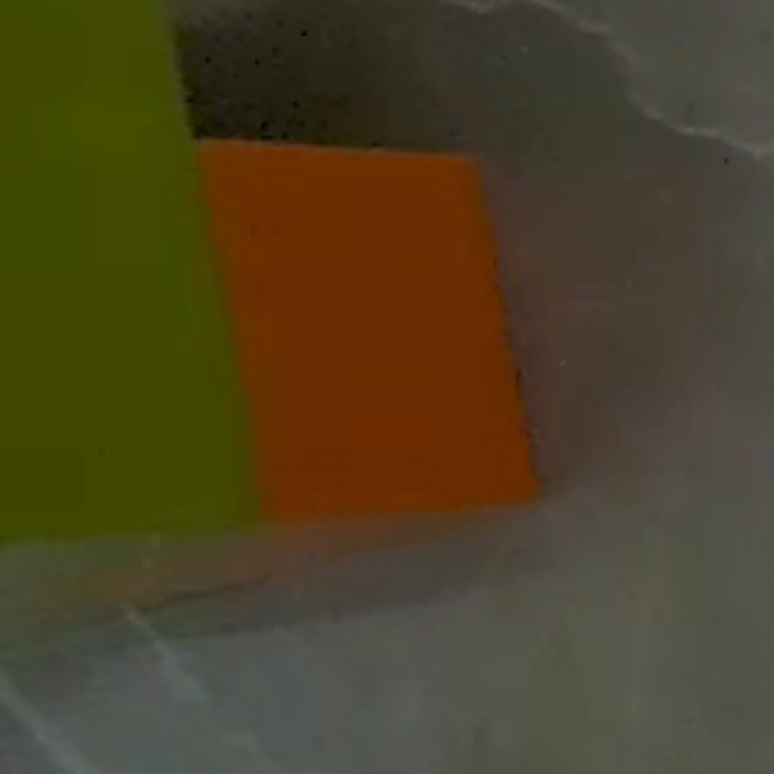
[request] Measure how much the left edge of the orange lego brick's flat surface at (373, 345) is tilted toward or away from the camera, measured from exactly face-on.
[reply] 29 degrees toward
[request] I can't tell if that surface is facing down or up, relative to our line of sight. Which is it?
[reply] up
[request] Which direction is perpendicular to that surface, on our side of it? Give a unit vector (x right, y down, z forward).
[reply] (0.47, -0.21, -0.86)
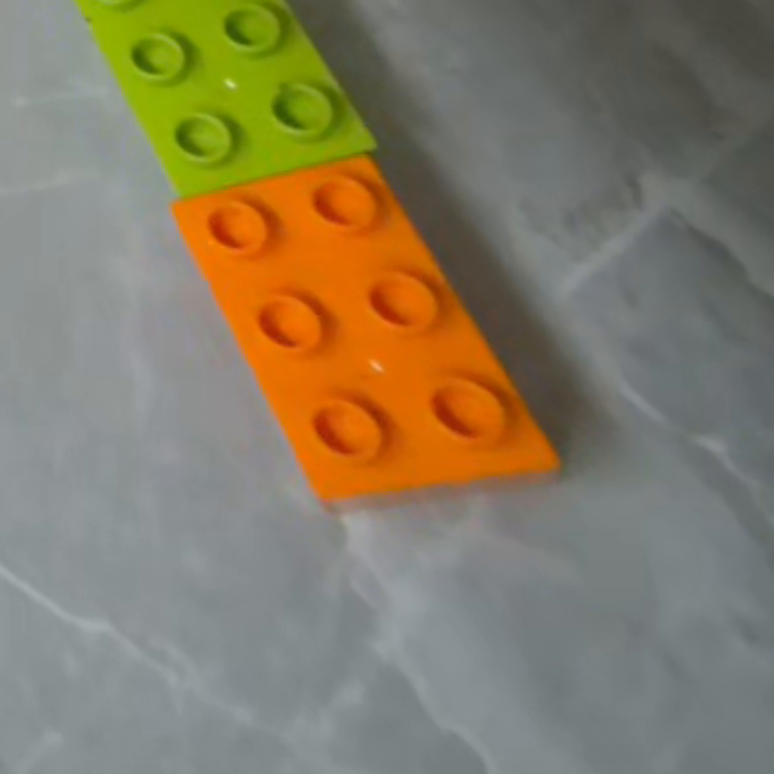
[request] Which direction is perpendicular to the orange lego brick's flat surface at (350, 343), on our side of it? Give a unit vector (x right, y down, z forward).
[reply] (0.02, -0.19, -0.98)
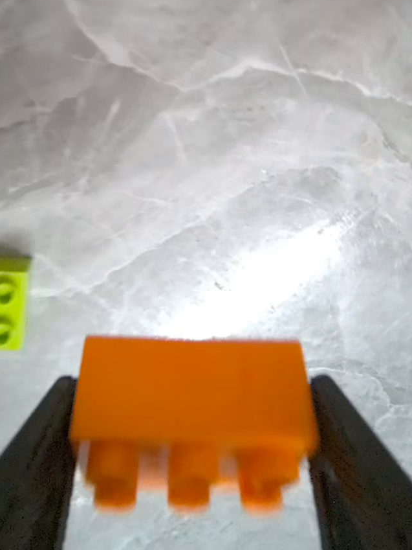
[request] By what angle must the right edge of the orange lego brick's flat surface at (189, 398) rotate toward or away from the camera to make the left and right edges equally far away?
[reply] turn it 3 degrees toward the camera
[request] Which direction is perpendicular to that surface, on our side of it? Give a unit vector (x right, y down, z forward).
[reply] (0.08, -0.57, -0.82)
